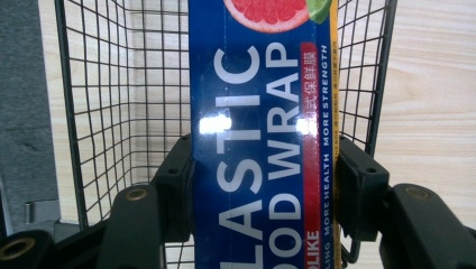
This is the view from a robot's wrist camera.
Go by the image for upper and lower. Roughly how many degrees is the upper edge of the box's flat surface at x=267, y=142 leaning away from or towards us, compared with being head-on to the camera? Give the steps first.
Normal (right, down, forward): x=-0.04, y=0.05, z=-1.00
Result: Towards us by 5 deg.
